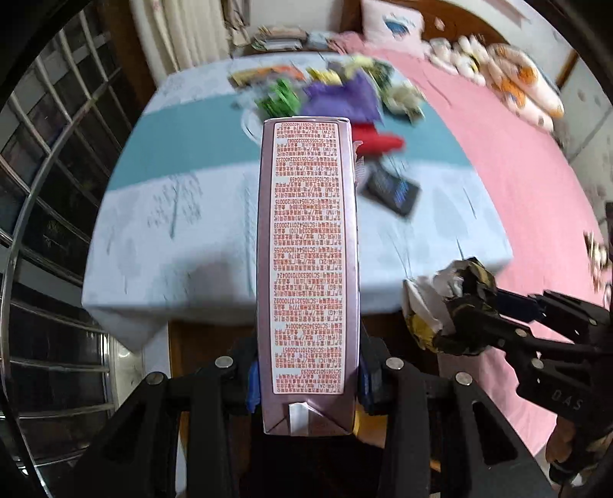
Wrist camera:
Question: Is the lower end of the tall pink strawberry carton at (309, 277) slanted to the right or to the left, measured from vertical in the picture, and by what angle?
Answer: 0 deg

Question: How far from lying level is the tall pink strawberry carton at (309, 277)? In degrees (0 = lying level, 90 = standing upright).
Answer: 16 deg

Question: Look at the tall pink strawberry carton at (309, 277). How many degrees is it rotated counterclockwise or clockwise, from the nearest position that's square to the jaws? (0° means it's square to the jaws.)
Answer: 0 deg

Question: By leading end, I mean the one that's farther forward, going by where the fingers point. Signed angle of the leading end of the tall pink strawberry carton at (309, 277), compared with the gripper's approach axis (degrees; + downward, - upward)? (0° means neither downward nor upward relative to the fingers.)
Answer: -69

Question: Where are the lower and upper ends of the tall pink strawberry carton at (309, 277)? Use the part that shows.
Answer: (309, 436) and (308, 116)

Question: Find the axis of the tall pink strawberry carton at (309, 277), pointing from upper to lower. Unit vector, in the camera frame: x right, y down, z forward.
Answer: [0.00, 0.99, -0.13]

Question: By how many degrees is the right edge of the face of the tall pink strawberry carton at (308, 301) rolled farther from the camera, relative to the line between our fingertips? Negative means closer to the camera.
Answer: 0

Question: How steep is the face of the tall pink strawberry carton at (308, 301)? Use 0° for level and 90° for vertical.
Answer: 16 deg

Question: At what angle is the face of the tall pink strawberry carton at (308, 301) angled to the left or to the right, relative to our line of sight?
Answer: 1 deg to the right

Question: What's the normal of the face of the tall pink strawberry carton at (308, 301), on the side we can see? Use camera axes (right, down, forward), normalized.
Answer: [0.01, -0.12, -0.99]

